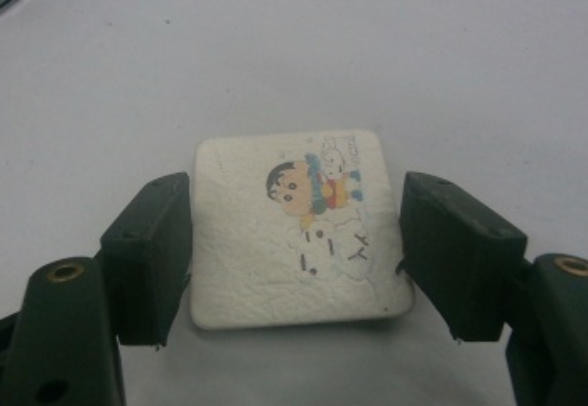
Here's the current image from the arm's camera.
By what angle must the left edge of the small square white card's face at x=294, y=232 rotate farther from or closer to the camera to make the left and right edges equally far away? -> Turn it 2° farther from the camera.
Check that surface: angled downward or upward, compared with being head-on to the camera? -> Up.
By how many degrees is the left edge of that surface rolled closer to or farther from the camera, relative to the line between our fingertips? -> 2° farther.
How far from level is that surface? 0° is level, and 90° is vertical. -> 3°.
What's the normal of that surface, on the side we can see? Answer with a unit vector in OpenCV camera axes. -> (0.04, -0.38, -0.92)
